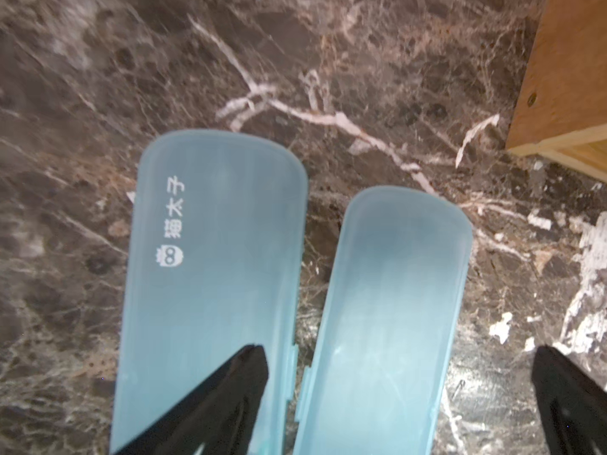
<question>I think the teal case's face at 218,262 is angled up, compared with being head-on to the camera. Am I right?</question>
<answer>no</answer>
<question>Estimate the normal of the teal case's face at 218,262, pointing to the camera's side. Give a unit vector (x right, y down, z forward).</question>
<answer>[-0.05, 0.13, -0.99]</answer>
